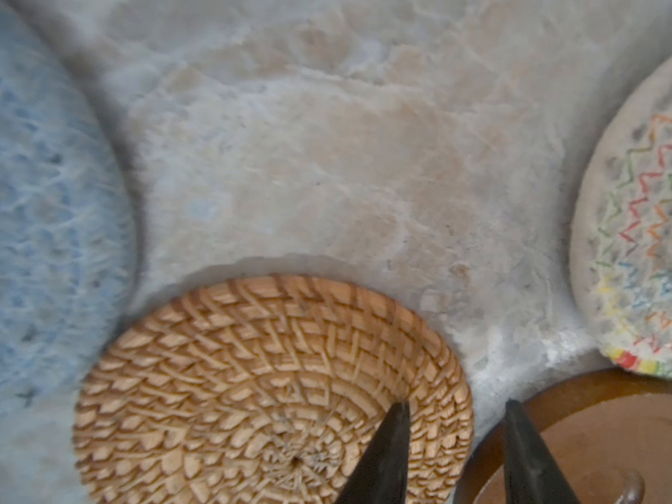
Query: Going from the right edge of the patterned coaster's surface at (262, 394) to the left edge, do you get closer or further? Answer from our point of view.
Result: further
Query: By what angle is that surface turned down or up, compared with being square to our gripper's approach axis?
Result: 9° up
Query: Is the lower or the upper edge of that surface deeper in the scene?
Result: lower
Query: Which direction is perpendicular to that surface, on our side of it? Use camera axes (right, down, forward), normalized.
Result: x=-0.13, y=0.36, z=-0.93
